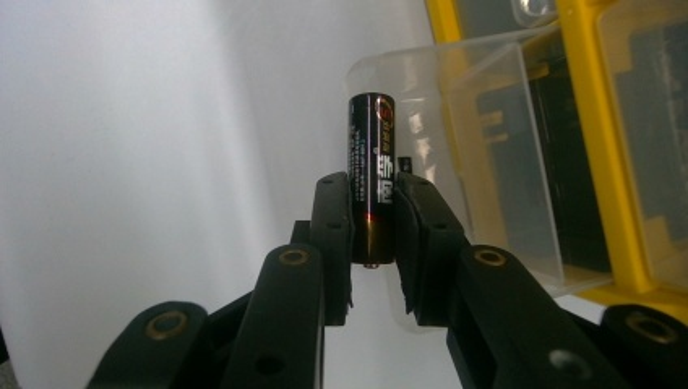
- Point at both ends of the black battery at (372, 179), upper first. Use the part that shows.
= (372, 93) and (371, 265)
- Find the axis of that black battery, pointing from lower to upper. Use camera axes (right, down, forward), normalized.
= x=0.01, y=-1.00, z=0.07
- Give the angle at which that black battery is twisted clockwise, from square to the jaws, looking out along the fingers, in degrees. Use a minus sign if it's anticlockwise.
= 1
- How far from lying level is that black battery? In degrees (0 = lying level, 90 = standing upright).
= 4 degrees
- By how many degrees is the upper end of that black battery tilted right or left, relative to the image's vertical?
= 0 degrees
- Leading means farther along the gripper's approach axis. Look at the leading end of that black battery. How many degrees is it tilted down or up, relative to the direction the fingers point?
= Up by 68 degrees
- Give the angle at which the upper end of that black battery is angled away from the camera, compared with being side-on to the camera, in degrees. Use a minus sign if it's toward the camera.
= 7
